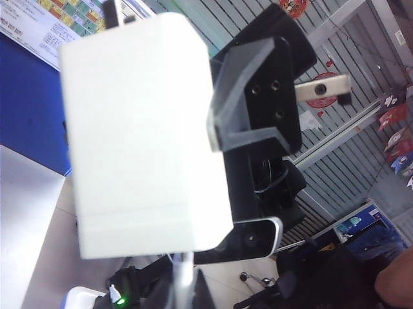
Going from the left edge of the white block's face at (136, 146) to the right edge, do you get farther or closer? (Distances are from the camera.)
Closer

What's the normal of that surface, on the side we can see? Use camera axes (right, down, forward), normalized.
[-0.28, -0.06, -0.96]

